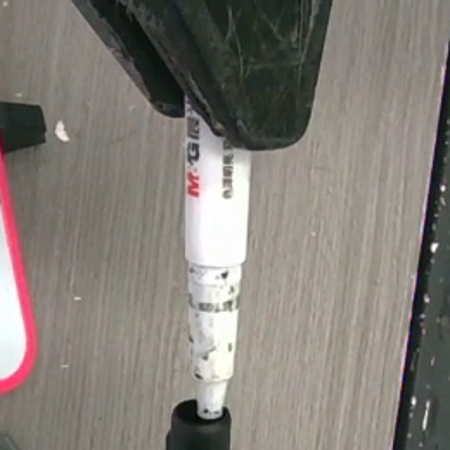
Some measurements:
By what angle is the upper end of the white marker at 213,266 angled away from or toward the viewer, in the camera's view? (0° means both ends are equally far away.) 20° toward
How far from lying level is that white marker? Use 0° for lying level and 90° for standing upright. 28°
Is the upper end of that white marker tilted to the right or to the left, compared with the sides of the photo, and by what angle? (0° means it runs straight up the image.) 1° right
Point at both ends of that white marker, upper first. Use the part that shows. 215,102 and 211,417
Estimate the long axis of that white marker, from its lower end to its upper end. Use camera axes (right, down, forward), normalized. (0.02, -0.96, -0.28)
